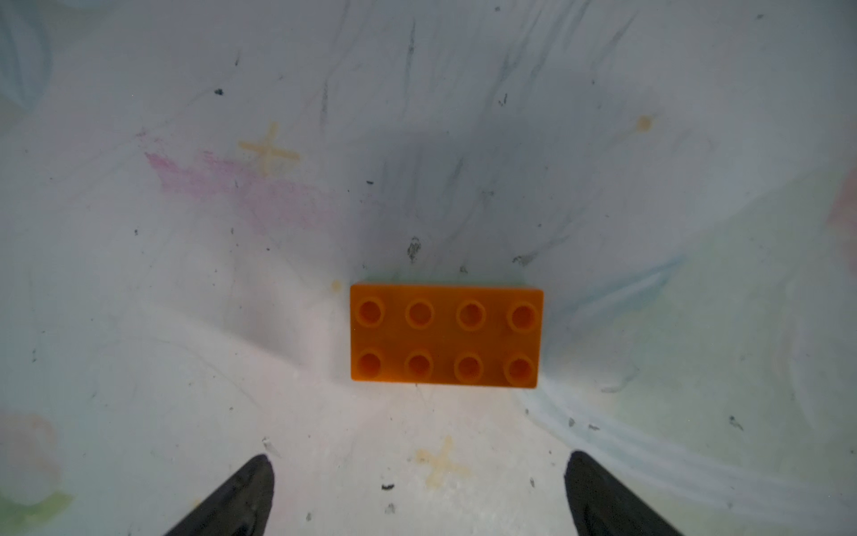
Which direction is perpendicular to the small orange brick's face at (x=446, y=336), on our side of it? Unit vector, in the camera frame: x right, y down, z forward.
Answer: x=-0.01, y=0.10, z=-1.00
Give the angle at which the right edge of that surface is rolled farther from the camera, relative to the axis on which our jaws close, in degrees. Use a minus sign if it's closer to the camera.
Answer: -3
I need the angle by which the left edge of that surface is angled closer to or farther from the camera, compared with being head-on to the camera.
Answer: Closer to the camera by 3°.
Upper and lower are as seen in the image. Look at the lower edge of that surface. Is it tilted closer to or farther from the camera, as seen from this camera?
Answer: Farther from the camera.
